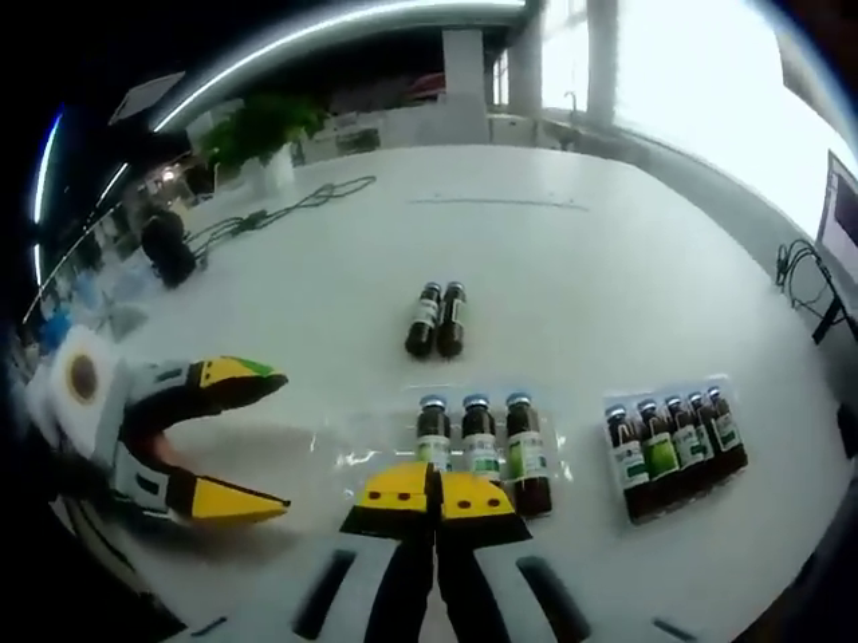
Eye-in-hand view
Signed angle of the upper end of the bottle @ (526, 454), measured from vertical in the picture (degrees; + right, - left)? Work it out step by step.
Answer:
Ends: upper (517, 392); lower (532, 516)
Result: -7
